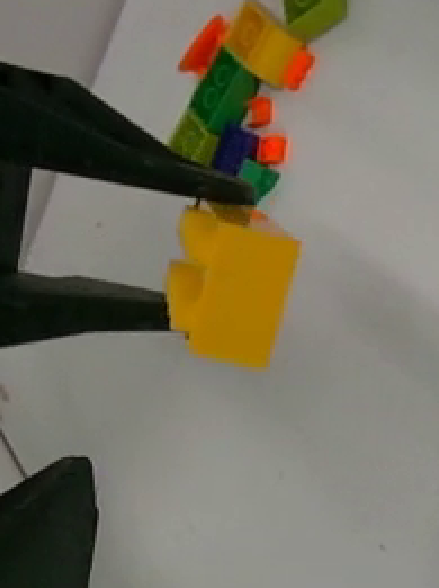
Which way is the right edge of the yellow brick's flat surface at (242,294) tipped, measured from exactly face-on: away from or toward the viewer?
Away.

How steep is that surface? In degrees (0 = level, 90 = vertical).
63°.

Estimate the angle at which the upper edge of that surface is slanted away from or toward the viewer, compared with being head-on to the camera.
Toward by 9°.

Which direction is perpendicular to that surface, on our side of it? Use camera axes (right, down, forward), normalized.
[0.15, 0.16, -0.98]

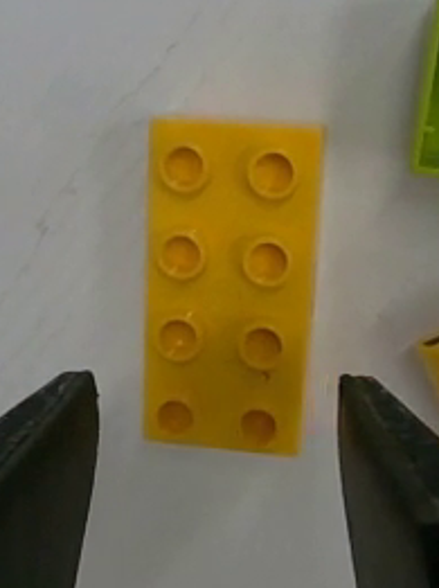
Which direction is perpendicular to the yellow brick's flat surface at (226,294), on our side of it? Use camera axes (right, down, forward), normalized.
[-0.16, 0.23, -0.96]

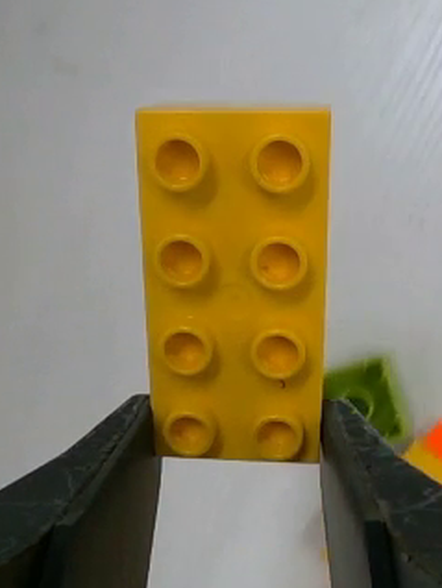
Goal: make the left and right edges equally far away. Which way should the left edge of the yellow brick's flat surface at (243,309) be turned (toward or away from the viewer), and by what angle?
Turn it toward the viewer by 5°.

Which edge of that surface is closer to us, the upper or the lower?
Upper.

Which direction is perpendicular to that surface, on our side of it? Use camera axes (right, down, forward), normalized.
[-0.11, 0.28, -0.95]

